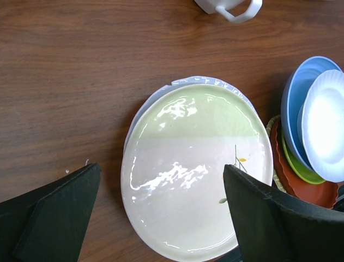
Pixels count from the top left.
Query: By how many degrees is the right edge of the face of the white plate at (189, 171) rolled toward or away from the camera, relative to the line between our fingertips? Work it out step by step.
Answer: Normal (right, down, forward): x=0.43, y=-0.03, z=-0.90
Line between the fingertips: x=1.00, y=0.01, z=0.01
Result: 25° away from the camera.
